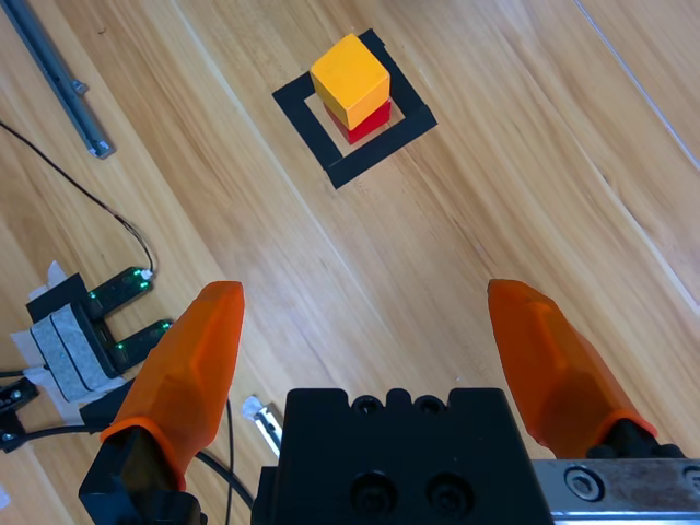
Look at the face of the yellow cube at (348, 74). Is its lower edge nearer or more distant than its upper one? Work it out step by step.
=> Normal (right, down, forward): [-0.06, -0.12, -0.99]
Result: Nearer.
